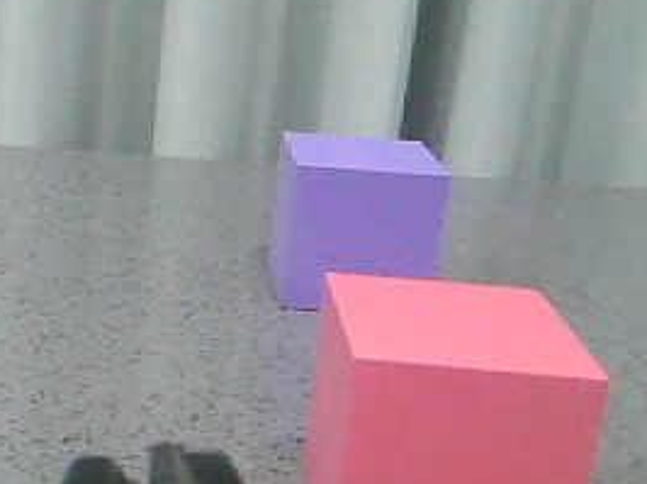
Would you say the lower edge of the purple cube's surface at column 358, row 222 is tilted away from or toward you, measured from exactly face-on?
away
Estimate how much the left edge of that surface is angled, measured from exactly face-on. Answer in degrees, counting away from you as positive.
-9
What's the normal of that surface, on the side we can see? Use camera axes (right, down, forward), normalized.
(0.12, 0.36, -0.93)
